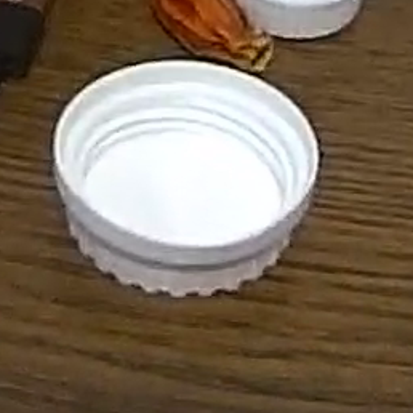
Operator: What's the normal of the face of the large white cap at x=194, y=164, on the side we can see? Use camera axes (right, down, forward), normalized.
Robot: (0.07, -0.54, -0.84)
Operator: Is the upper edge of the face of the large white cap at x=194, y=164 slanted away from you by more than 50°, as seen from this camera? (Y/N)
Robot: N
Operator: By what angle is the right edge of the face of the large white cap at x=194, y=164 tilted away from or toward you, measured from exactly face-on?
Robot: Away by 4°.
